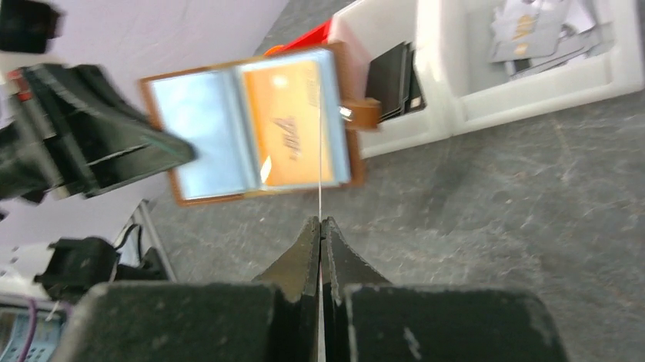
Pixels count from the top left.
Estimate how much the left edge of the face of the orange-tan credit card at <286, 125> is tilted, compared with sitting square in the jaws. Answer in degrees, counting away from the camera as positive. 15
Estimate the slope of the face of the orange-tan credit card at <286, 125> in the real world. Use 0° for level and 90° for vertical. 50°.
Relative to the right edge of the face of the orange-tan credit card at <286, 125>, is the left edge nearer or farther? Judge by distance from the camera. Farther.
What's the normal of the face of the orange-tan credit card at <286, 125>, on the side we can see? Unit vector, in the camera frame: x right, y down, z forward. (-0.26, 0.26, -0.93)
